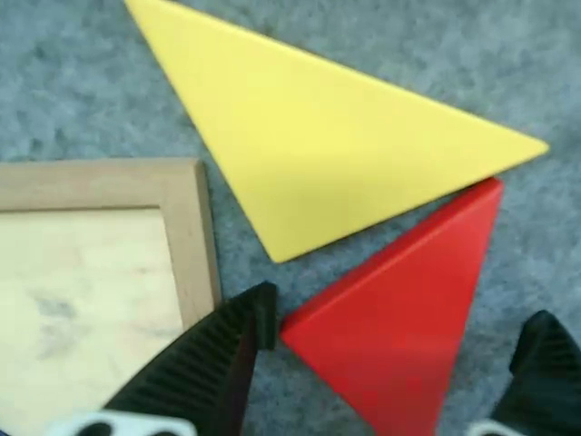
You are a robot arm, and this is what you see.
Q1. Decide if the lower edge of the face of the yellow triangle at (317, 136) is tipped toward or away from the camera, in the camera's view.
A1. away

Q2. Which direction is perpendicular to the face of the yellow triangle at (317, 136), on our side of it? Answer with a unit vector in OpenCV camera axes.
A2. [-0.05, 0.36, -0.93]

